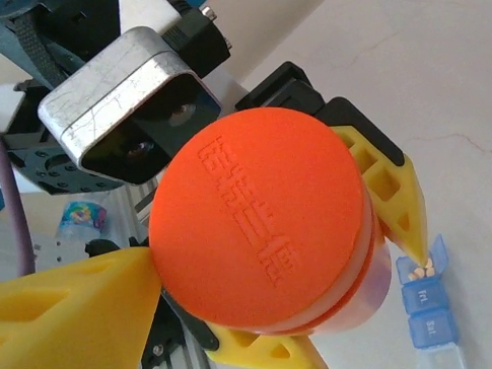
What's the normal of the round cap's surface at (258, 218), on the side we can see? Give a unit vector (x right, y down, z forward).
(-0.31, -0.25, -0.92)

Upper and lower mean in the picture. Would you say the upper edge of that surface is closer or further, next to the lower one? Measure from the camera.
Further

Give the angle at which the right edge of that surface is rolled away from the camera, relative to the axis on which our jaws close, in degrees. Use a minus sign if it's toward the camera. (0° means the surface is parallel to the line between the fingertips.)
-8

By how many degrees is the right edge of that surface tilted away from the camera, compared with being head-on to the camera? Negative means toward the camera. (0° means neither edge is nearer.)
-17

